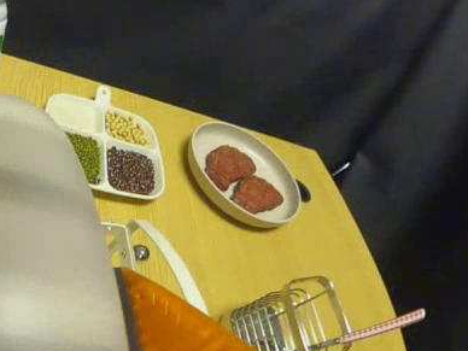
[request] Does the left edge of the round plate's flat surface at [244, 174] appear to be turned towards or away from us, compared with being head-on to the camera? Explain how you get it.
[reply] Normal (right, down, forward): (0.58, -0.62, -0.53)
Result: Towards.
